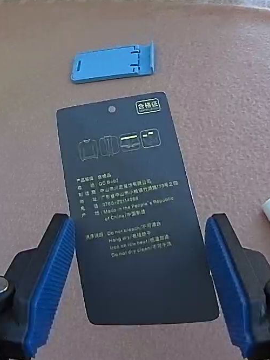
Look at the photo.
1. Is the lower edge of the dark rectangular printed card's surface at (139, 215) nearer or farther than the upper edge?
nearer
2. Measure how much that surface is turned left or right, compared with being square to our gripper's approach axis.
1° left
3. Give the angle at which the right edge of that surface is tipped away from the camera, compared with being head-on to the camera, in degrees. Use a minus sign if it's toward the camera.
0
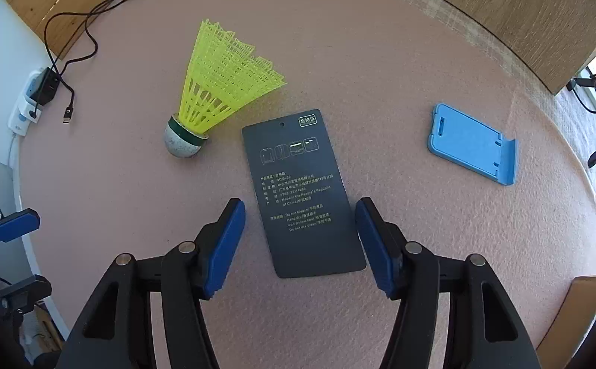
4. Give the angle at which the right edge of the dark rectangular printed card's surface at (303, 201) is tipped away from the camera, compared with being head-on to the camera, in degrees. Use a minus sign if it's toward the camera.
-3
